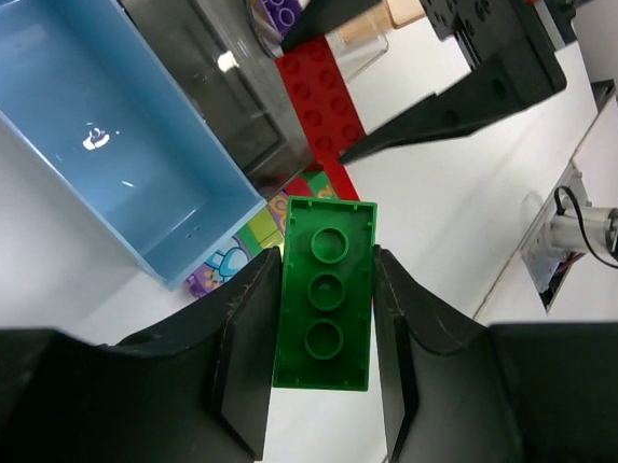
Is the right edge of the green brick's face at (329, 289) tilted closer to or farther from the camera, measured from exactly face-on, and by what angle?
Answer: Farther from the camera by 5°
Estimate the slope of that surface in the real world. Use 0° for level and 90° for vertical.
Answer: 36°
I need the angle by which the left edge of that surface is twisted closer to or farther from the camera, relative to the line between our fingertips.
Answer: Closer to the camera by 7°
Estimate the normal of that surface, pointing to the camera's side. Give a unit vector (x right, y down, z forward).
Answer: x=0.03, y=-0.23, z=-0.97
